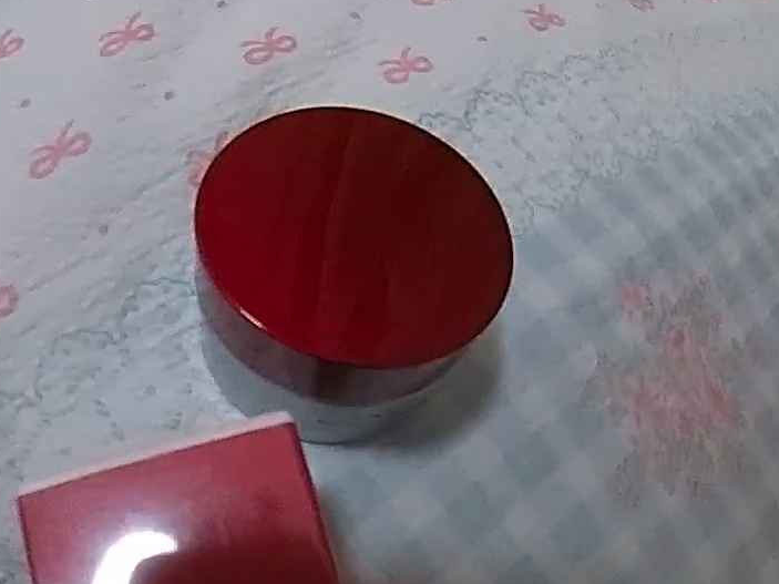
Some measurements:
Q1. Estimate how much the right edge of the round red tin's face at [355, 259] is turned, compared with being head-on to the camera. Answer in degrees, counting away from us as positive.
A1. 12

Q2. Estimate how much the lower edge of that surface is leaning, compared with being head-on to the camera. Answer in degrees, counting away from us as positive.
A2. -29

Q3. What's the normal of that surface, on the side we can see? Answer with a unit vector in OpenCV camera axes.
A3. [0.23, -0.44, -0.87]

